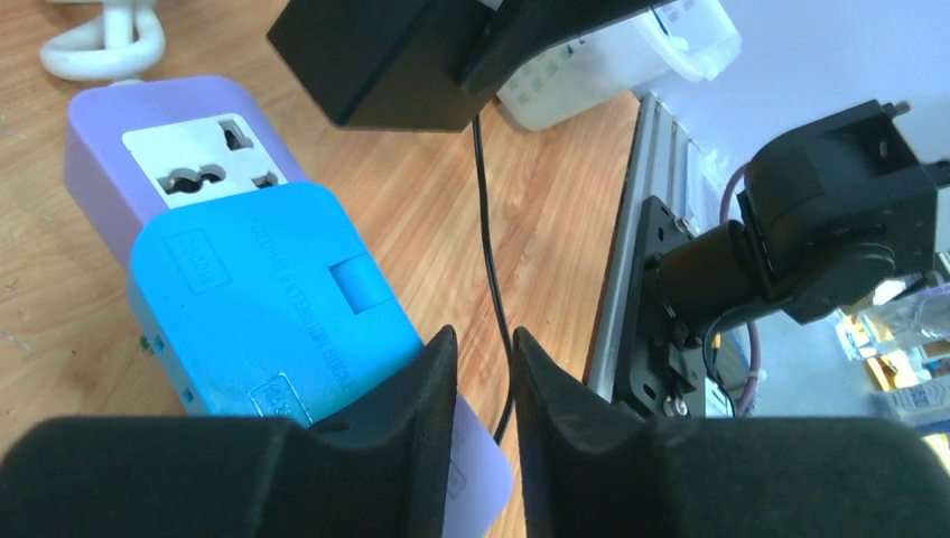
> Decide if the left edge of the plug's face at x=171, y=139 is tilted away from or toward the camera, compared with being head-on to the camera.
toward the camera
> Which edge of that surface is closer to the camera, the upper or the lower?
the lower edge
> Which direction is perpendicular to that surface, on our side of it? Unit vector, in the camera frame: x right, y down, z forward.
(0.62, -0.40, -0.67)
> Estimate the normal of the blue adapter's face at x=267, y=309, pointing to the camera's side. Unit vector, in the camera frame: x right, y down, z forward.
(0.61, -0.44, -0.67)
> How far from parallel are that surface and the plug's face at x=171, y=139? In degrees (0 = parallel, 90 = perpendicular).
2 degrees
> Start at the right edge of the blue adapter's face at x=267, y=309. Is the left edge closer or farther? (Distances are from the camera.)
closer
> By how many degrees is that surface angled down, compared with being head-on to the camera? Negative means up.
-23
